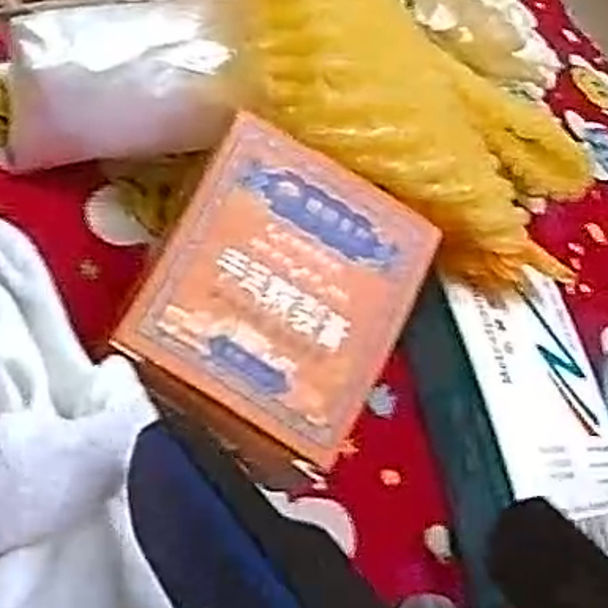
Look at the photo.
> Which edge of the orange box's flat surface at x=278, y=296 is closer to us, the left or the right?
The left edge
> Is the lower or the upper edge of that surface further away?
The upper edge
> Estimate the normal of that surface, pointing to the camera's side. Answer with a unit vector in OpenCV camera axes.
(0.34, -0.19, -0.92)
